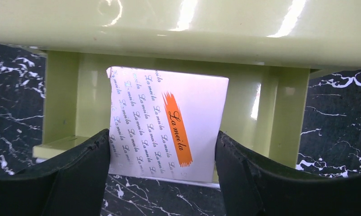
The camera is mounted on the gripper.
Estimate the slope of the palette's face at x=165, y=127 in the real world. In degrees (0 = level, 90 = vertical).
17 degrees.
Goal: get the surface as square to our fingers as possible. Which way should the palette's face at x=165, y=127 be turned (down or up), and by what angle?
Turn it 36 degrees down.
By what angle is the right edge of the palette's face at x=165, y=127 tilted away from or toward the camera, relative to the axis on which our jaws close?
1 degree away.
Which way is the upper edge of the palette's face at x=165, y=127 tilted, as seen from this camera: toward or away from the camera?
Toward.
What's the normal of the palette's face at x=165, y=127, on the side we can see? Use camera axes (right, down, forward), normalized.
(0.10, 0.24, -0.97)
